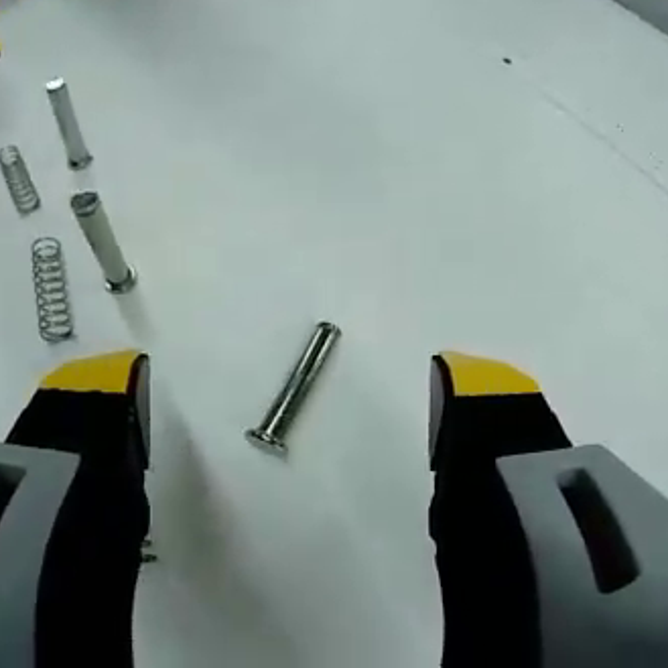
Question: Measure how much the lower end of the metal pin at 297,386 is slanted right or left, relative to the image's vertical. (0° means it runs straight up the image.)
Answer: Left by 30°

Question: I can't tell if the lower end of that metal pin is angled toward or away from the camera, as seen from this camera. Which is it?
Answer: Toward

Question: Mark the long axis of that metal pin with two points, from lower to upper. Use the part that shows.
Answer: 260,448 and 331,323

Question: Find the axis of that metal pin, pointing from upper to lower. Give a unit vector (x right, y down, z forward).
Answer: (-0.41, 0.82, -0.39)

